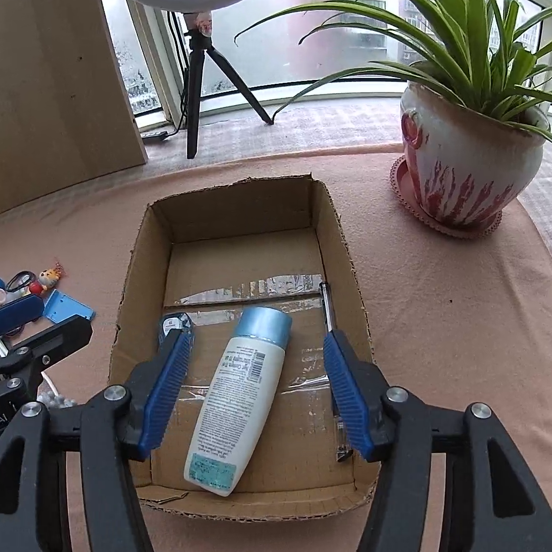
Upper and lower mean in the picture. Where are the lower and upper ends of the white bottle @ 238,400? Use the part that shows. 207,491 and 268,306
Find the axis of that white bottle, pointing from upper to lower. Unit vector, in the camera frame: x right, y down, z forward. [-0.24, 0.81, -0.54]
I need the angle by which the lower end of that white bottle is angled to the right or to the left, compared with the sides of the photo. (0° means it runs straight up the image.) Left by 18 degrees
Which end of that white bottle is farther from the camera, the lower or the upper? Upper
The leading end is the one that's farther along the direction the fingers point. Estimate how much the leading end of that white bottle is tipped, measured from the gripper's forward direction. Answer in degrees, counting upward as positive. 39
